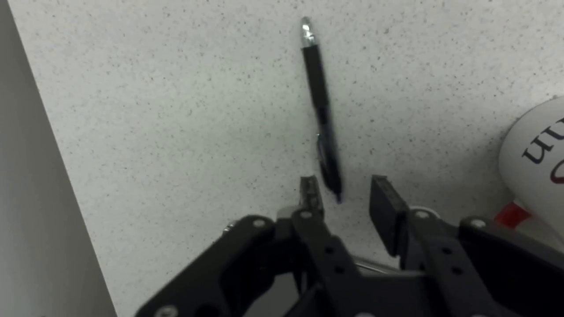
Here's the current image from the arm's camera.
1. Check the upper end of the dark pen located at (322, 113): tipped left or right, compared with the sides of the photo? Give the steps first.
Ends: upper (306, 16); lower (336, 203)
Result: Left
